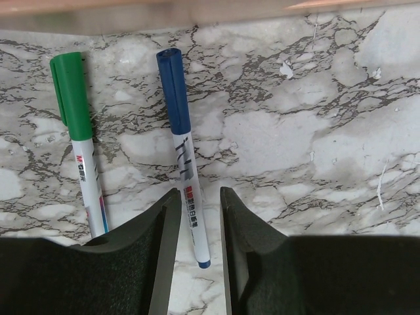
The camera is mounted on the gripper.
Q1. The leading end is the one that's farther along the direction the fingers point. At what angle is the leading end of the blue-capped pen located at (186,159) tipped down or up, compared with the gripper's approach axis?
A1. up by 67 deg

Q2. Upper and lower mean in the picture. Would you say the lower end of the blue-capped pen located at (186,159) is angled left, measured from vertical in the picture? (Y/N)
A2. N

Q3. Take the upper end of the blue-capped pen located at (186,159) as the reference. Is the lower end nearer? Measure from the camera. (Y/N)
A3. N

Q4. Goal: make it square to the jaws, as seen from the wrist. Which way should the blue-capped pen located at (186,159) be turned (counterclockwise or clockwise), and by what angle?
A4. turn it clockwise by 6 deg

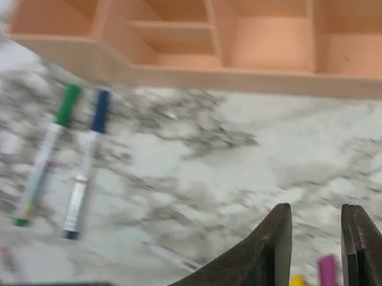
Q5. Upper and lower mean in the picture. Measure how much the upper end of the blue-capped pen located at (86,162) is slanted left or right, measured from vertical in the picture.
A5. right by 15 deg

